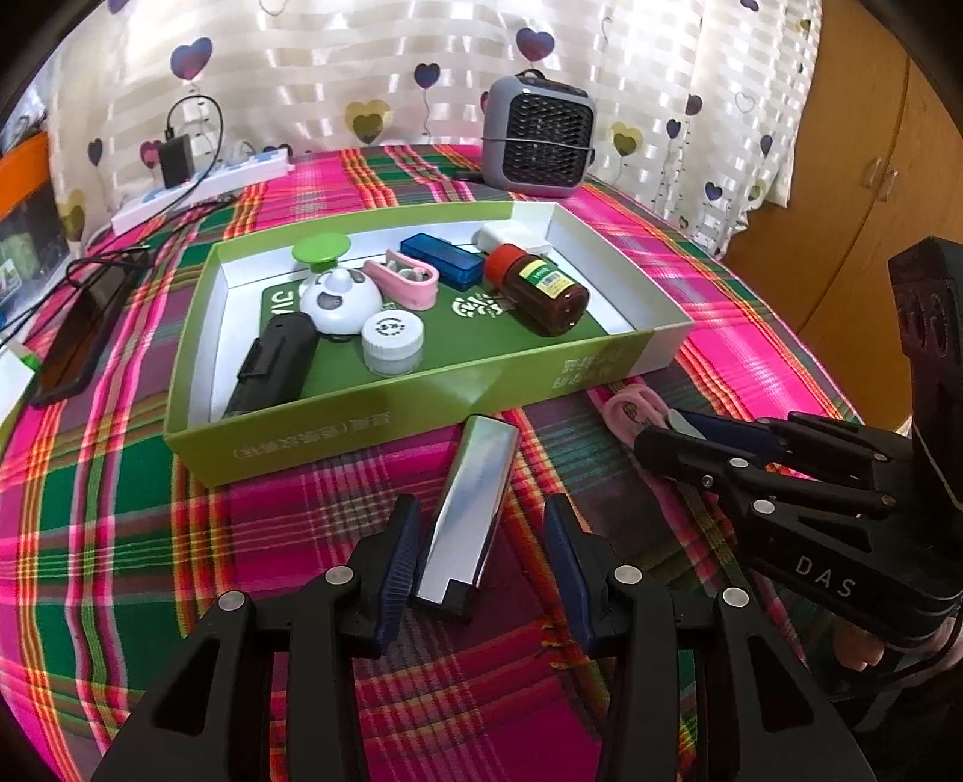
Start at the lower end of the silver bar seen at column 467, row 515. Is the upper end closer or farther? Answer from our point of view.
farther
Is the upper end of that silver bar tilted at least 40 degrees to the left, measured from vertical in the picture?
no
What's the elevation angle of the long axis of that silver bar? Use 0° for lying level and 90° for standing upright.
2 degrees
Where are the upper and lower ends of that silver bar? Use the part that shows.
column 492, row 418 and column 440, row 611
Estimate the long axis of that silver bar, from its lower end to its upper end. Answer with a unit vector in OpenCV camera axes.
[0.22, -0.70, 0.68]
